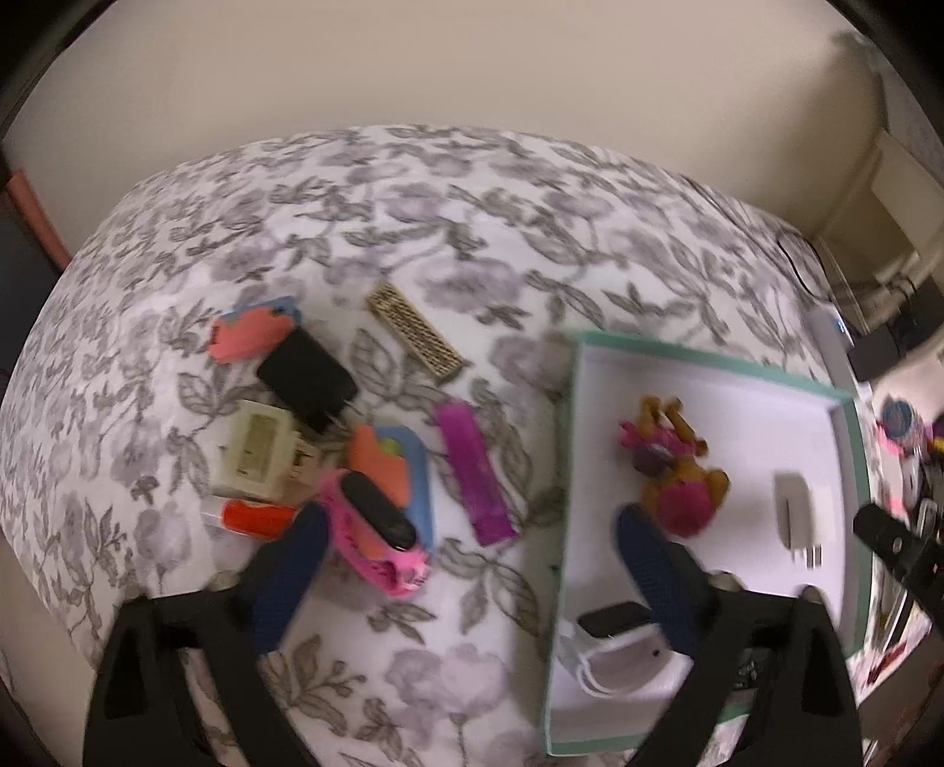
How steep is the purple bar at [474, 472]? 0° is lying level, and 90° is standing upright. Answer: 0°
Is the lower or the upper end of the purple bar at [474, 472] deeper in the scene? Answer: the upper end
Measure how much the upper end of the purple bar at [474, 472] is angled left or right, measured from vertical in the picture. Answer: 18° left
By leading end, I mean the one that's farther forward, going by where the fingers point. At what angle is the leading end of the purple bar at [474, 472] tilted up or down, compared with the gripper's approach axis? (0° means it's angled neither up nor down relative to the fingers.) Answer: 51° up
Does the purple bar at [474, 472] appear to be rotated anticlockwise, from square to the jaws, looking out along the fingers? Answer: yes
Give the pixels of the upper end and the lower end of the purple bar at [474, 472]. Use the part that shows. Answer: [451, 401] and [497, 543]
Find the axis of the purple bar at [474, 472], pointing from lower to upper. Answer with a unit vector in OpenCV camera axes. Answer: [-0.30, -0.85, 0.43]
